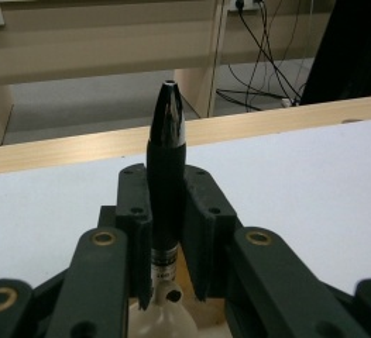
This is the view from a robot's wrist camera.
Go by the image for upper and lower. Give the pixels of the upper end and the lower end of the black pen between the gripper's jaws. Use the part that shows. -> 169,80 and 164,285
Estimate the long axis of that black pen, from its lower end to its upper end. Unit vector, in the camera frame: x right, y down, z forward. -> (0.04, -0.95, -0.31)
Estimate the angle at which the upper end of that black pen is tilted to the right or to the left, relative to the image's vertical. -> Right by 1°.
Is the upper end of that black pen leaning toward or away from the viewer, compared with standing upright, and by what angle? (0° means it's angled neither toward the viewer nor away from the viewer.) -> Away by 17°.
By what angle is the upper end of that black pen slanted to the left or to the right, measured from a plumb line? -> Left by 2°.
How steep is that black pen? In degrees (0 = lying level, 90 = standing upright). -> 73°.
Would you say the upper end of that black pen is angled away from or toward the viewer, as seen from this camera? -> Toward.
